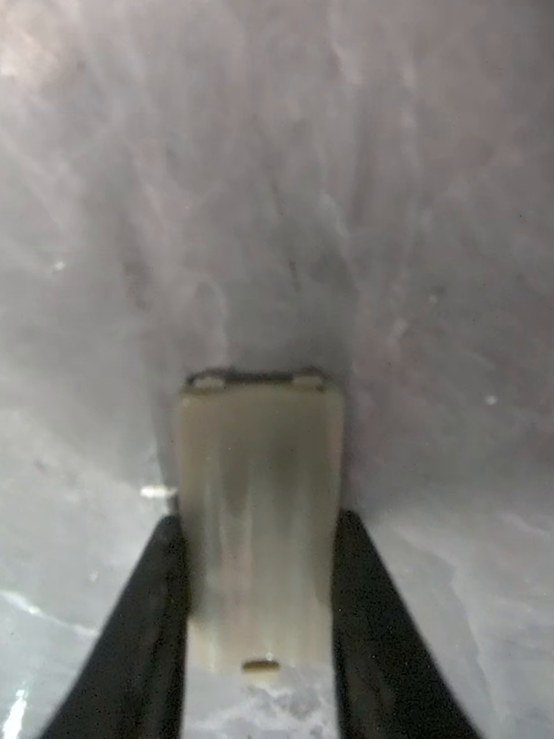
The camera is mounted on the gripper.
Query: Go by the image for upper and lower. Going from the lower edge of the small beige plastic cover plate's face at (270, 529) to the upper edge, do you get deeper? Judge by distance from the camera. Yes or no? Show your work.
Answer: Normal (right, down, forward): (0.06, 0.53, -0.85)
Result: no
